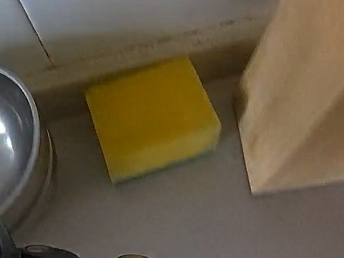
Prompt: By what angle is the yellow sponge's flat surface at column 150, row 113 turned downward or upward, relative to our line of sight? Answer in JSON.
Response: {"direction": "up", "degrees": 26}

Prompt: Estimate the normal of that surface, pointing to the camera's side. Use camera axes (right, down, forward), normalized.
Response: [0.02, -0.41, -0.91]

